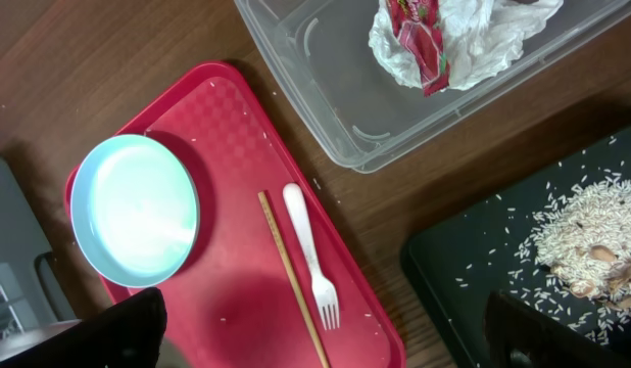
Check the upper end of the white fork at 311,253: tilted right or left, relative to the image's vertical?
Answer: left
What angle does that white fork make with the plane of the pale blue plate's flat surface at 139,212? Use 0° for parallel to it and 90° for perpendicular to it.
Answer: 1°
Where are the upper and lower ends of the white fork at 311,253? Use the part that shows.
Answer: 288,184 and 335,328
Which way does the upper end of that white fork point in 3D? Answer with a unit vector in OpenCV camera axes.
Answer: [-0.31, -0.95, 0.03]
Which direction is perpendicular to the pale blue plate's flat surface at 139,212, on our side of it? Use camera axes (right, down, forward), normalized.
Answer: [-0.26, 0.04, -0.96]
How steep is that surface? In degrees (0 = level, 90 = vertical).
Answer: 1°
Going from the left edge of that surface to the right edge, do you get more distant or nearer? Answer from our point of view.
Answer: nearer
